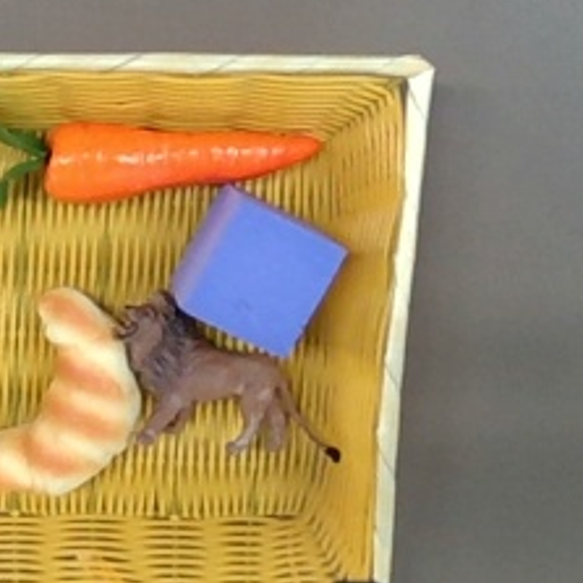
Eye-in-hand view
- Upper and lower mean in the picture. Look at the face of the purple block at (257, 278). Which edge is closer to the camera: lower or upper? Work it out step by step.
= Normal (right, down, forward): (0.18, 0.21, -0.96)
Result: the upper edge
